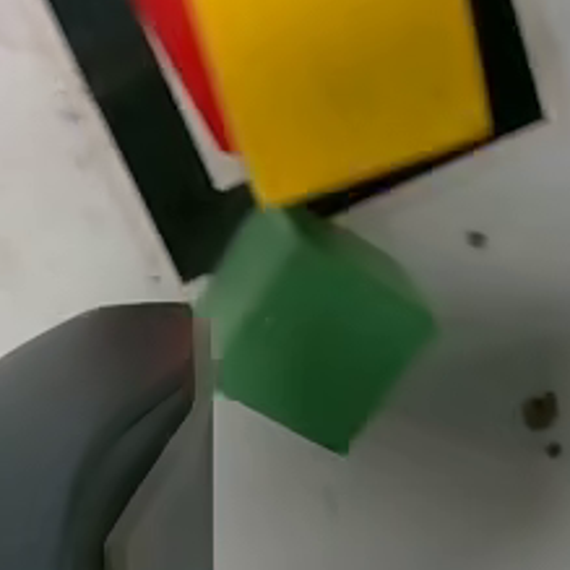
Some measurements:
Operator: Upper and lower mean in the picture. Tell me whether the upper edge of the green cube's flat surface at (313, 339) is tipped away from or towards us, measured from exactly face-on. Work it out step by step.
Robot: Normal (right, down, forward): x=0.18, y=0.34, z=-0.92
Result: towards
